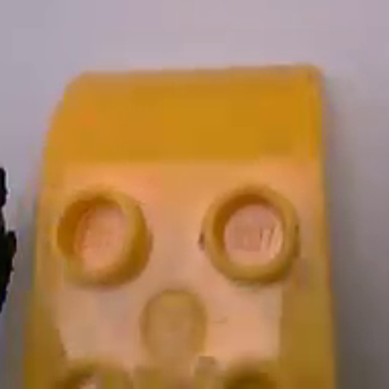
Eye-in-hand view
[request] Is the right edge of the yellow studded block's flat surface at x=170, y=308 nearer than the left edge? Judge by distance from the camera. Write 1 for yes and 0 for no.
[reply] 1
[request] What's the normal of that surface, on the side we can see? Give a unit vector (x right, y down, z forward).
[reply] [-0.12, -0.15, -0.98]
